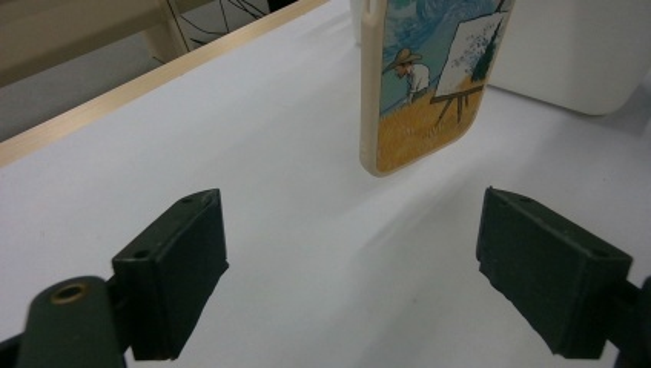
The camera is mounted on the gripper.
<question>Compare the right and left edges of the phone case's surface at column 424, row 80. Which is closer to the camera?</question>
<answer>left</answer>
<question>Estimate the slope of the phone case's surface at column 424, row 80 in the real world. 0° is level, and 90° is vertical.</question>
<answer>85°</answer>
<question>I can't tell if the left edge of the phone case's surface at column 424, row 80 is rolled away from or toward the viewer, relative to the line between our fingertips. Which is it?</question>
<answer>toward</answer>
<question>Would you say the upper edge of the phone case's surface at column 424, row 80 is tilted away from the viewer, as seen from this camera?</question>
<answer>no</answer>
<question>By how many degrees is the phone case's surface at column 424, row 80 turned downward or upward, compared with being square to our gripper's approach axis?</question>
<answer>down by 22°</answer>
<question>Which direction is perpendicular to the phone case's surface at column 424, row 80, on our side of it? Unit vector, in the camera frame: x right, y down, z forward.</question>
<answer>[0.49, 0.55, -0.68]</answer>
